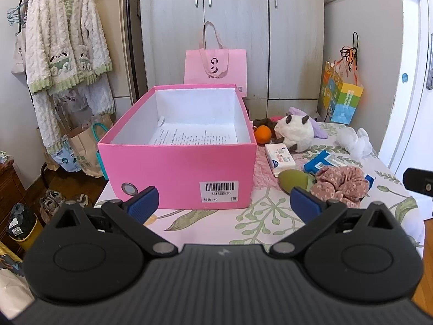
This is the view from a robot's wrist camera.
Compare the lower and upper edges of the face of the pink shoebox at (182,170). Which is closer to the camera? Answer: upper
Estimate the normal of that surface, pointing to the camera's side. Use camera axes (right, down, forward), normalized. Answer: [-0.01, 0.59, -0.80]
